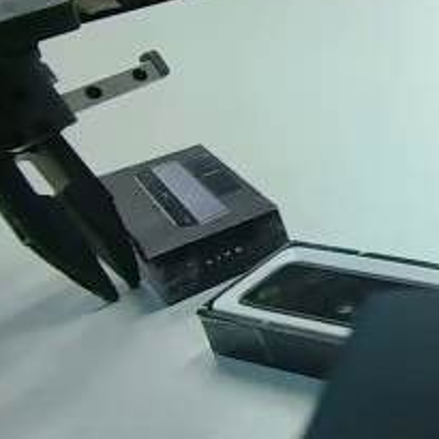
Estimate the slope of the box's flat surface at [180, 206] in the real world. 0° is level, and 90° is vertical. 2 degrees.
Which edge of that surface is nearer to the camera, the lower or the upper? The lower edge.
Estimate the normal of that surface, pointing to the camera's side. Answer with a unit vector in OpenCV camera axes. x=-0.28, y=-0.84, z=-0.47
